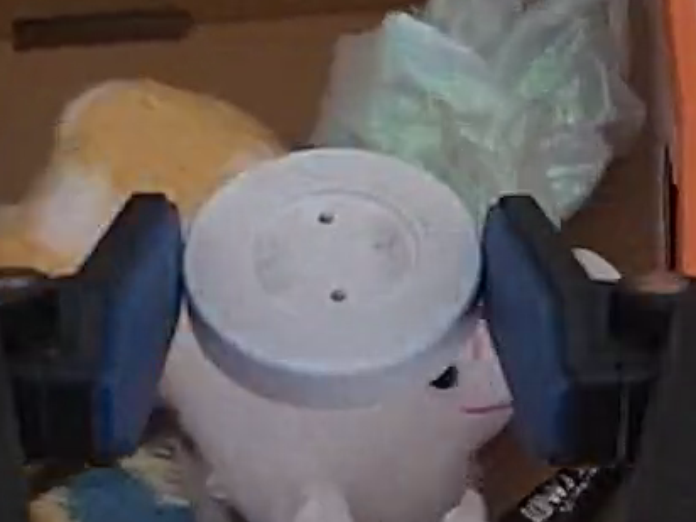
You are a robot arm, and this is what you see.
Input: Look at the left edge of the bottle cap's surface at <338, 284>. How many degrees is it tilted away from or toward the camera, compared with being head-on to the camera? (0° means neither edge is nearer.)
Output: 8 deg away from the camera.
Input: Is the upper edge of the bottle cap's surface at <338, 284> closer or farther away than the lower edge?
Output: Farther away.
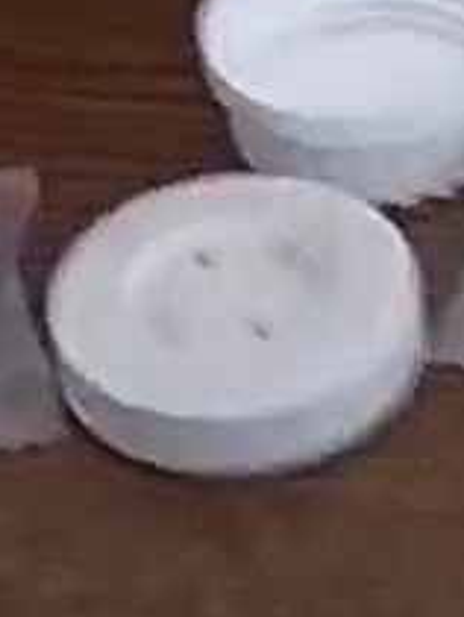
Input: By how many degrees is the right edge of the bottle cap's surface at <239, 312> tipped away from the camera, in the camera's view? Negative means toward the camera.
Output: -9
